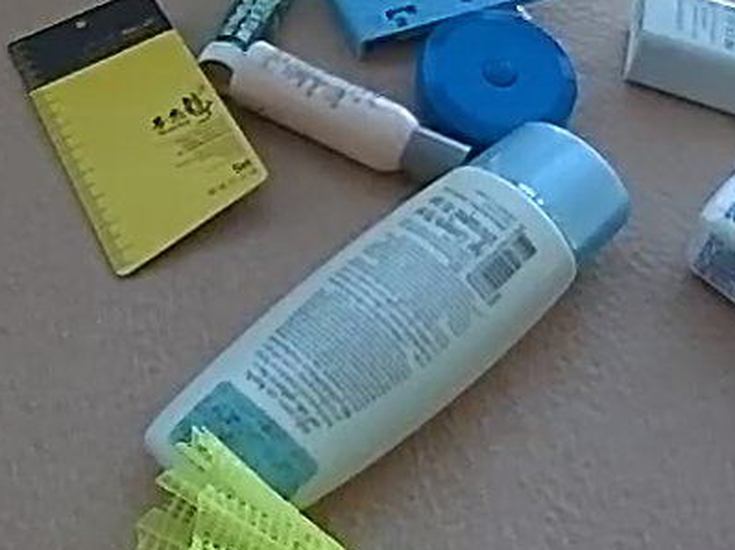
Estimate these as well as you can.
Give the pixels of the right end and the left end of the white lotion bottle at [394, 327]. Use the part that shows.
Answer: [597, 152] and [186, 496]
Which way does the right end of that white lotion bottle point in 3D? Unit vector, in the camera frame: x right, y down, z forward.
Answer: [0.71, -0.57, 0.42]
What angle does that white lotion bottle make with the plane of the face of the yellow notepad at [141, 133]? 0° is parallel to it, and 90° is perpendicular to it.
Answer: 7°
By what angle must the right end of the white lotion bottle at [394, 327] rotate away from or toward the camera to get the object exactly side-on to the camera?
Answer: turn it toward the camera by 26°
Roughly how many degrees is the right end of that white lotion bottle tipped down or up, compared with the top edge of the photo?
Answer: up by 40°
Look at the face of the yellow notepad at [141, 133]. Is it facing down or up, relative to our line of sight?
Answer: up
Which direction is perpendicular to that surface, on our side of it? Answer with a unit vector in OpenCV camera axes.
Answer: [-0.05, -0.50, -0.86]
